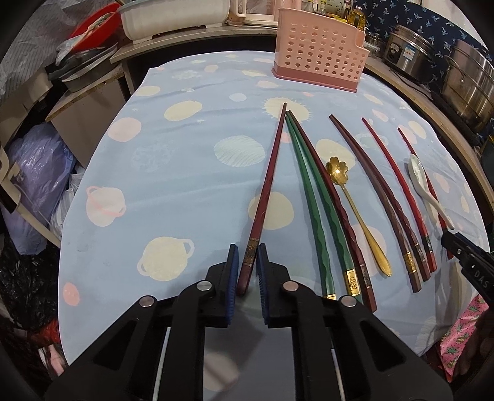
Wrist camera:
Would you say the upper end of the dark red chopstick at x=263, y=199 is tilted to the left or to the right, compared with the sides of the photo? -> right
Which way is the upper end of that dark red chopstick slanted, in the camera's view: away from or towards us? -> away
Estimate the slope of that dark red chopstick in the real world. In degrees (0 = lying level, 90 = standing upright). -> 1°
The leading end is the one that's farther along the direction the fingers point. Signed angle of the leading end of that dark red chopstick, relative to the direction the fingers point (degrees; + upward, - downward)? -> 41
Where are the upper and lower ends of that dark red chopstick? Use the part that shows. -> x=285, y=102 and x=239, y=295
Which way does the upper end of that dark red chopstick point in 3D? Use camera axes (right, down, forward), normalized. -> [0.24, -0.81, 0.53]
